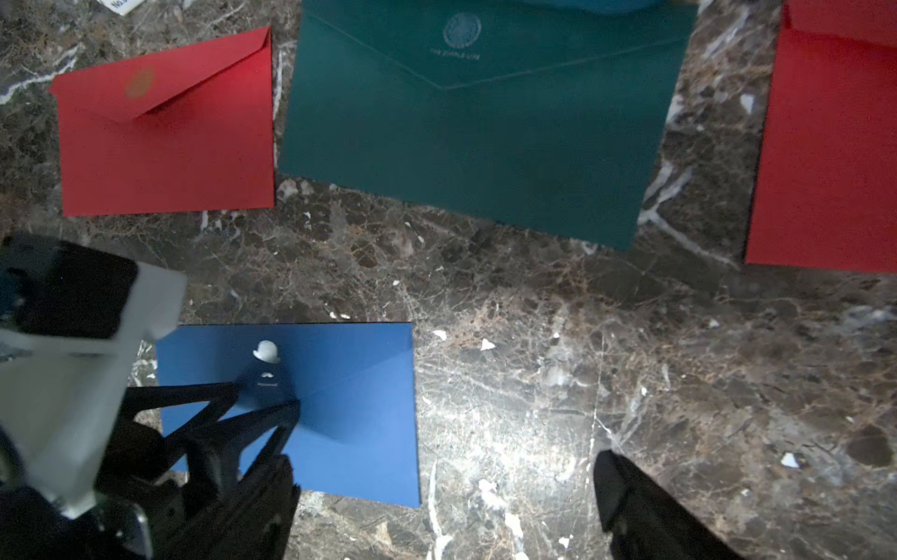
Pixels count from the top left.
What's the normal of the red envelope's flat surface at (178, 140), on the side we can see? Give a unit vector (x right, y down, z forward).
x=-0.25, y=0.04, z=-0.97
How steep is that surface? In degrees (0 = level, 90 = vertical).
0°
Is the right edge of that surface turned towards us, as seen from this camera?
yes
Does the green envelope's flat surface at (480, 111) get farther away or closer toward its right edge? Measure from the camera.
closer
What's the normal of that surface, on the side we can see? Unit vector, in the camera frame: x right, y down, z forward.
x=-0.25, y=0.06, z=-0.97
